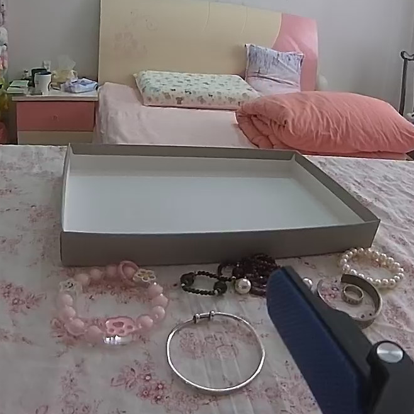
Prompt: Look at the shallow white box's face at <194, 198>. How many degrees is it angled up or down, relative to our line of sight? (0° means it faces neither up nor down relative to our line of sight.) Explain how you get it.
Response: Normal (right, down, forward): [0.16, -0.86, -0.48]
Result: Up by 62 deg.

